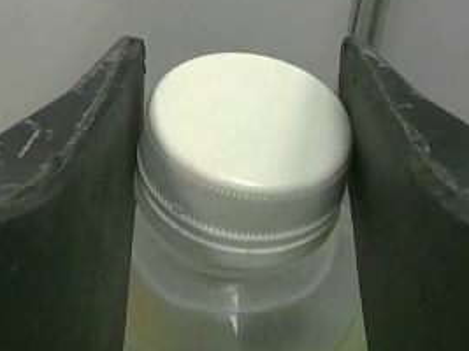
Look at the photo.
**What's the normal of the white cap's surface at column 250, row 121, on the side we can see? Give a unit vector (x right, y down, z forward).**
[0.11, -0.68, -0.72]

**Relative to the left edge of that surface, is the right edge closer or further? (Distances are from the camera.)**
further

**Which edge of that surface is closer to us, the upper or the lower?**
lower

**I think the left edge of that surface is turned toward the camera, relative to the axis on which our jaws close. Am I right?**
yes

